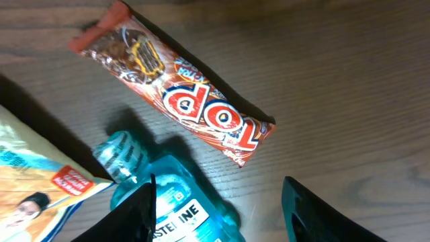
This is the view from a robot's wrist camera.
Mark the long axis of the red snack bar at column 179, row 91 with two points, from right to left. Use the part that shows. column 253, row 154 and column 90, row 17
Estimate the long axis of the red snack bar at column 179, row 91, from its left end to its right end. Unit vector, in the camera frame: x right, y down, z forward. x=0.75, y=0.63, z=0.22
